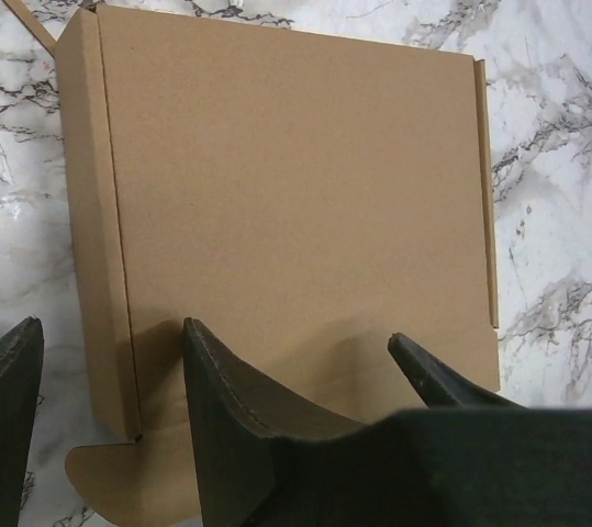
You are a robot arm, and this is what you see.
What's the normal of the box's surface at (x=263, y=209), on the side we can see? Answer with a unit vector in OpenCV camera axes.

(0.68, 0.00, -0.73)

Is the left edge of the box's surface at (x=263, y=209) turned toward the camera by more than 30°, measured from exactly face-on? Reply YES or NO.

YES

